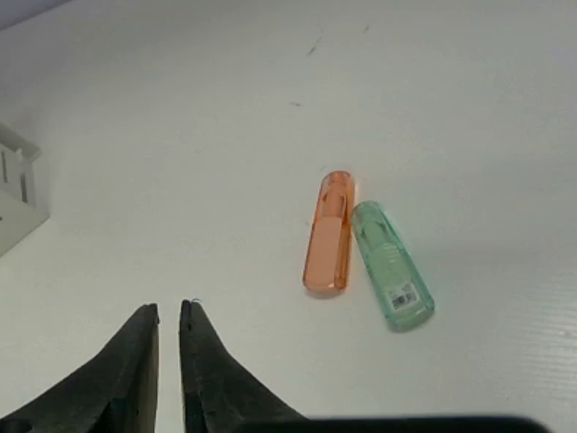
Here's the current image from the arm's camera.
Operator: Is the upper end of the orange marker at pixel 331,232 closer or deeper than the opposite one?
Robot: Deeper
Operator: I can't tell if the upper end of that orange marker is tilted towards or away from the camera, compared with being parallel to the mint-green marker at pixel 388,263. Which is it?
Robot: Towards the camera
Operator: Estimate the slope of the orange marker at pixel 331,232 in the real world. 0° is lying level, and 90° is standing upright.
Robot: 0°
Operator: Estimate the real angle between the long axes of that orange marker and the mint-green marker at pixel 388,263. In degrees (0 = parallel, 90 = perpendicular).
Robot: 28°
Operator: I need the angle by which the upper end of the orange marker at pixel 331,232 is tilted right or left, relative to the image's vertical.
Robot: Right by 8°
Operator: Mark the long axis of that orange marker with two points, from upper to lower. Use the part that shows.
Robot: 339,171 and 323,293
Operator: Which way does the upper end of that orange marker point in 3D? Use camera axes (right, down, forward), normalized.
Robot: x=0.14, y=-0.89, z=0.43
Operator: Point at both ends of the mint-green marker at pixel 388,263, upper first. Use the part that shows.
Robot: 360,203 and 418,326
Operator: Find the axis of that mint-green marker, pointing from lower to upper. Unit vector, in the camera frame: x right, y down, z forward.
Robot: x=-0.27, y=-0.74, z=0.62
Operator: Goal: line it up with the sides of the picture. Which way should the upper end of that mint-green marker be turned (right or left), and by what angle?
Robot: Turn it right by 26°
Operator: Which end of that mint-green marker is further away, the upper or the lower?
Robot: The upper end
